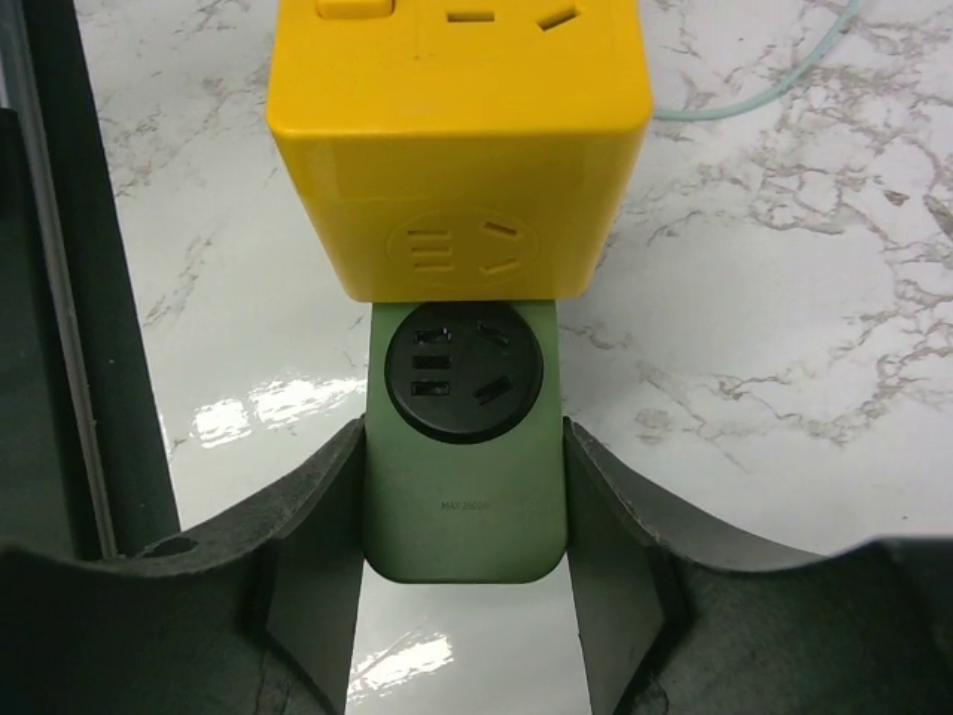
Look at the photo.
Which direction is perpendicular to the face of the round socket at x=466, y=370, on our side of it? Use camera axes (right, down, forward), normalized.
x=-0.04, y=-0.31, z=-0.95
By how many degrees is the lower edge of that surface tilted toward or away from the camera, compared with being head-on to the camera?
17 deg toward the camera.
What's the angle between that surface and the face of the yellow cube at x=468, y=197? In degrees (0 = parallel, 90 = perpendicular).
84 deg.
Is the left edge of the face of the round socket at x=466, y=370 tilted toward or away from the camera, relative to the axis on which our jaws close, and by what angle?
3 deg away from the camera.
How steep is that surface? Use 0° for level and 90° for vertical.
6 deg.
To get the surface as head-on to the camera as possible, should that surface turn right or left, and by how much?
Turn it 3 deg right.
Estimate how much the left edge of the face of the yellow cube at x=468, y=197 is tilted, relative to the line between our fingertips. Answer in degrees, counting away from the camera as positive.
0
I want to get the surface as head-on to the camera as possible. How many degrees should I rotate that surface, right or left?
Turn it 1 deg left.
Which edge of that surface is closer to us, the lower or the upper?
The upper edge.
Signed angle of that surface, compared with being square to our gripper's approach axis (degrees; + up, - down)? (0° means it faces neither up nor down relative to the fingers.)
-16
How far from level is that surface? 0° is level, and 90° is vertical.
77 deg.
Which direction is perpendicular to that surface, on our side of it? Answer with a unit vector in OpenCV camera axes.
x=0.02, y=0.91, z=-0.42
